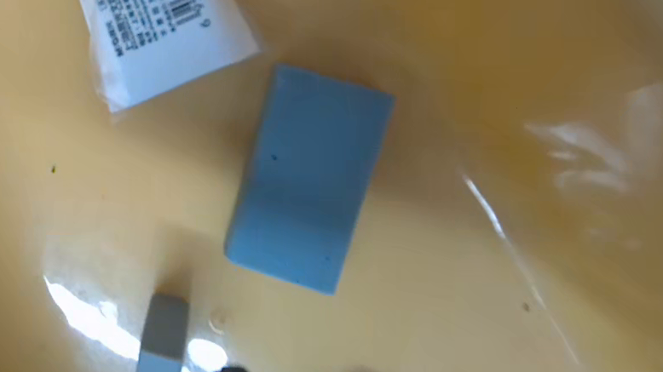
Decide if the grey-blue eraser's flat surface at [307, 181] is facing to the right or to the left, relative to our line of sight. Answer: To the right
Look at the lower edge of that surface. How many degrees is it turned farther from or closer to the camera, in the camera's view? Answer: 15 degrees farther from the camera
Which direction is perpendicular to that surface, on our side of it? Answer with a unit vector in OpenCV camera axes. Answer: (0.18, 0.27, -0.95)
